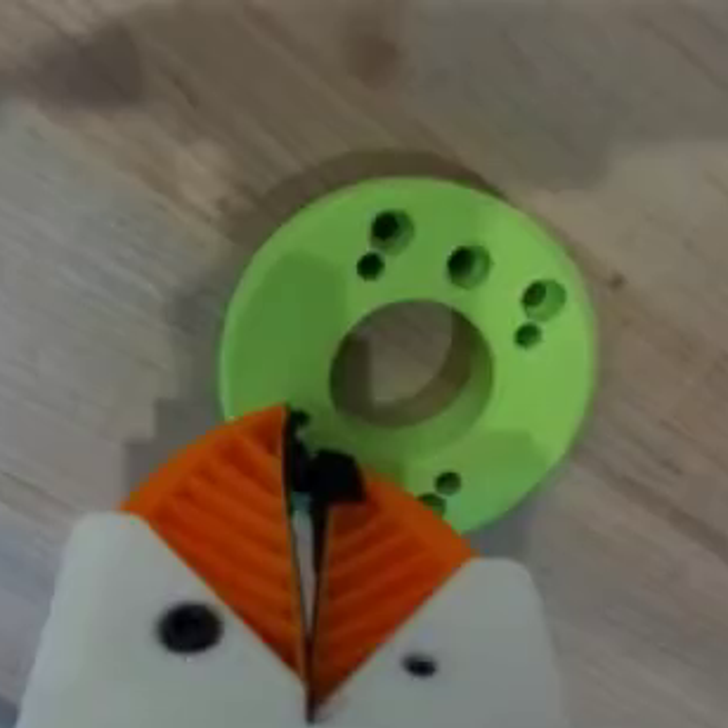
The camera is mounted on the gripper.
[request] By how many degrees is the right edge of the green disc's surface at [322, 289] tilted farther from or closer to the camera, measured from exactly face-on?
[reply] 5° farther from the camera
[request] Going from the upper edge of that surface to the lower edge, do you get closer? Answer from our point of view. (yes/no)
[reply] no
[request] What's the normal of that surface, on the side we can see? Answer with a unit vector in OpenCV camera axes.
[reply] x=0.12, y=0.34, z=-0.93
